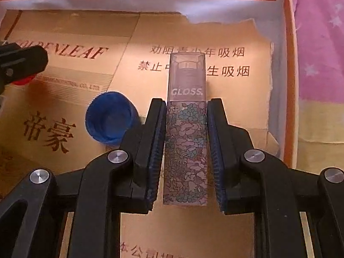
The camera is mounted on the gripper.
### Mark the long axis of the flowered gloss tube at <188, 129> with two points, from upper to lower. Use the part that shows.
<188, 52> and <187, 206>

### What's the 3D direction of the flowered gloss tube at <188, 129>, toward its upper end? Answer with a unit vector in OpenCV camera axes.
[0.04, -0.95, 0.32]

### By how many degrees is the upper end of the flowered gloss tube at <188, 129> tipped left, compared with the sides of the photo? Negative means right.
0

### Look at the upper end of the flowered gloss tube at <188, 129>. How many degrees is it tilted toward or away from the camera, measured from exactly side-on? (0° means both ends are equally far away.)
away by 20°

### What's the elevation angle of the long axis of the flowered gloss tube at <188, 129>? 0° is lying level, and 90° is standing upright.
1°

